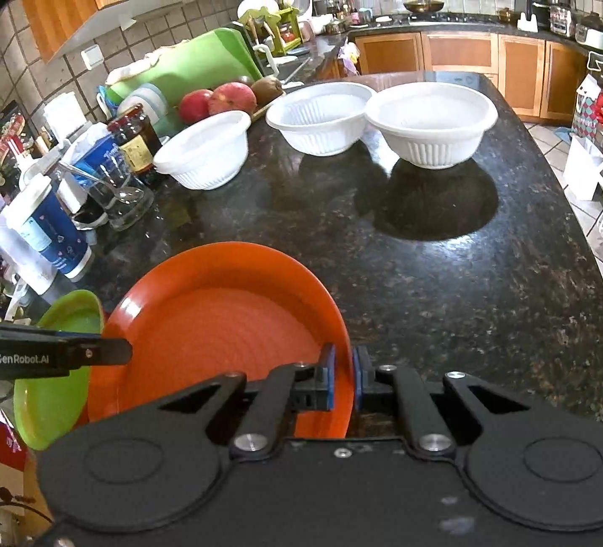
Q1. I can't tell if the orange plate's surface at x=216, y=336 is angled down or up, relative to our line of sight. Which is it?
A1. Up.

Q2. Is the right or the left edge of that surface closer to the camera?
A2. Right.

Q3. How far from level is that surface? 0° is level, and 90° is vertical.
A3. 6°.

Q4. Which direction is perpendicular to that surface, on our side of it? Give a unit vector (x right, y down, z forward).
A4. (-0.27, -0.53, -0.81)

